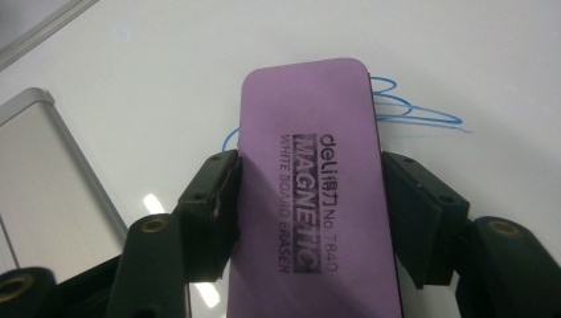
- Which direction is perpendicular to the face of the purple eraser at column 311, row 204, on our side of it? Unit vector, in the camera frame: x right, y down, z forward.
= x=-0.15, y=-0.33, z=-0.93
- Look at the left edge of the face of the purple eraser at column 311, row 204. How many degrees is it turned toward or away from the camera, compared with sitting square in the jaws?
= away from the camera by 9°
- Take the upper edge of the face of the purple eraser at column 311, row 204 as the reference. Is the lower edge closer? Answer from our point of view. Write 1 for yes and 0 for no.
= 1
